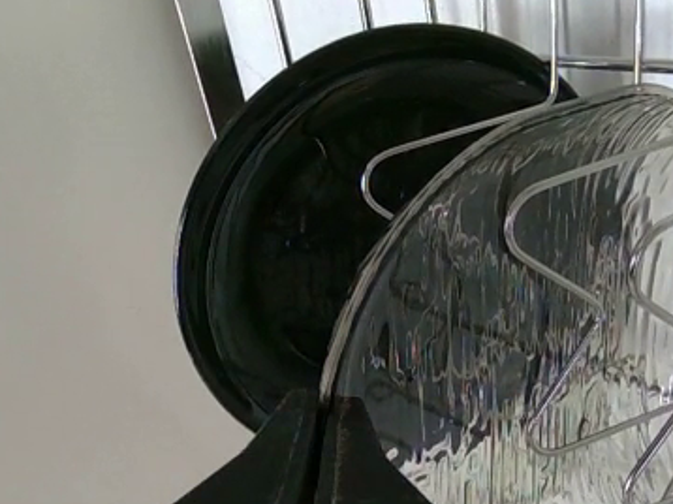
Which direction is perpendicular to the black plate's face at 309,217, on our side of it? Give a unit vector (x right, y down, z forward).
(0.18, 0.31, -0.93)
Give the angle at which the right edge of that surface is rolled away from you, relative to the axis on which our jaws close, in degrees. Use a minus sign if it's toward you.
12
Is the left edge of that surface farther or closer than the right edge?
Closer.
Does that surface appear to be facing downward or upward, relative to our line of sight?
Downward.
